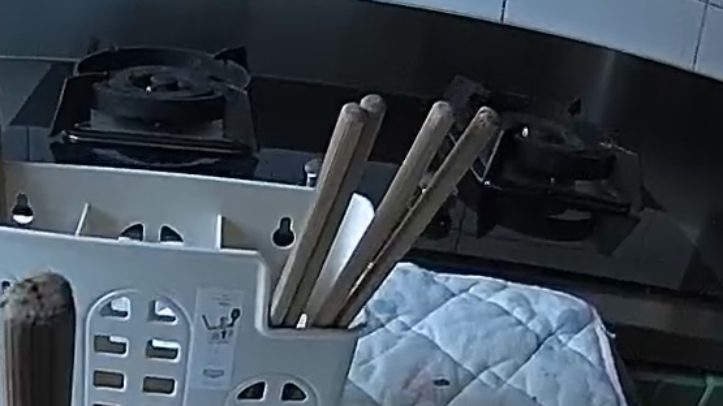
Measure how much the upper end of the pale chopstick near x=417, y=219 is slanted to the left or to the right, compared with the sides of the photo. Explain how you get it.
Ends: upper x=493, y=111; lower x=336, y=324
Result: Right by 36 deg.
